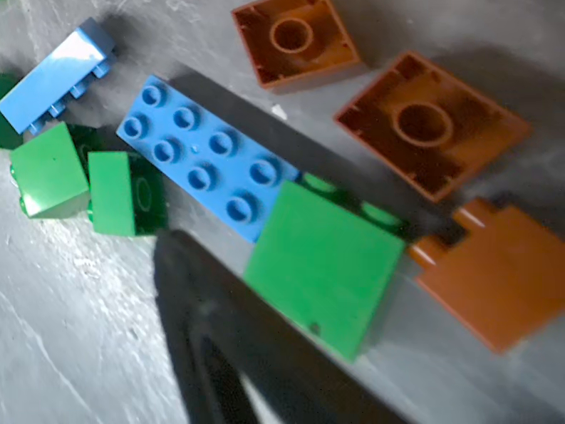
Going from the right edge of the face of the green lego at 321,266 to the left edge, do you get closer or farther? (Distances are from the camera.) farther
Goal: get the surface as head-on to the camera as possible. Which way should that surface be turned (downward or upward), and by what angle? turn it 5° up
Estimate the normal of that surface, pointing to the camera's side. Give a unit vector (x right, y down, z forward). x=-0.25, y=0.02, z=-0.97
